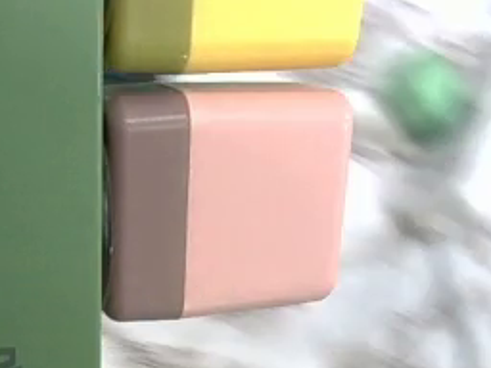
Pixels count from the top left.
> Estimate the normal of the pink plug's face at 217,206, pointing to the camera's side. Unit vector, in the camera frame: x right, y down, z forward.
[0.45, 0.20, -0.87]
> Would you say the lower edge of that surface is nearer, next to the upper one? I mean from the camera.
no
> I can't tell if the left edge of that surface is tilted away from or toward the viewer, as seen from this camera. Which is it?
toward the viewer
